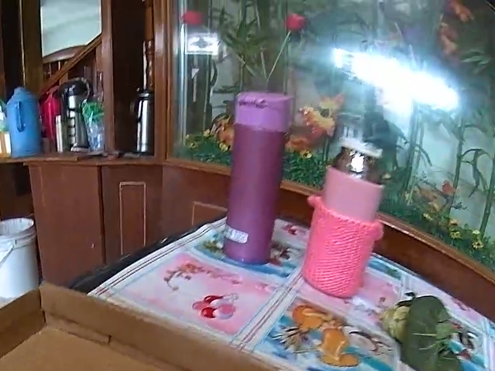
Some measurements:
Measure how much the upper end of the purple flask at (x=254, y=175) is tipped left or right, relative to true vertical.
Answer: left by 1°
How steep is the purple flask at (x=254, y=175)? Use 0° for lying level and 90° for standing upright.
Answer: 89°
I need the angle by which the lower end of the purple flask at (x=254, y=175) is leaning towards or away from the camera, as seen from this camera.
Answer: away from the camera by 7°
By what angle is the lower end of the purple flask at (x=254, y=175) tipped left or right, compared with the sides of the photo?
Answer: left by 6°
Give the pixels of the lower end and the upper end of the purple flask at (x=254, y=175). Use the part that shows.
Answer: (x=242, y=263) and (x=261, y=90)
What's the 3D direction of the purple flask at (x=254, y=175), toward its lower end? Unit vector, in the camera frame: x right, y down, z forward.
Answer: x=-0.15, y=0.98, z=0.15
